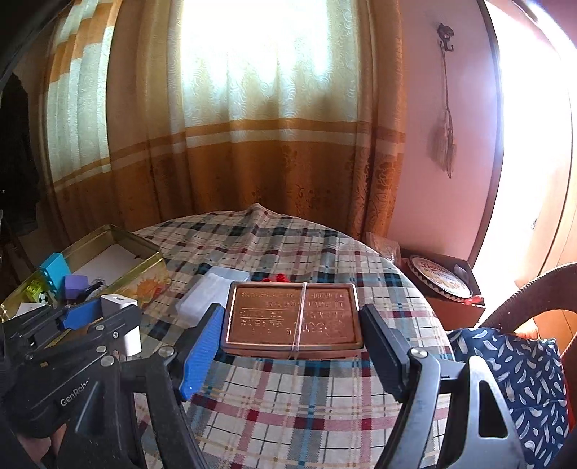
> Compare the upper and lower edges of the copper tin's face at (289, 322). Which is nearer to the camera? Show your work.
Normal (right, down, forward): x=-0.01, y=-0.74, z=-0.67
Result: lower
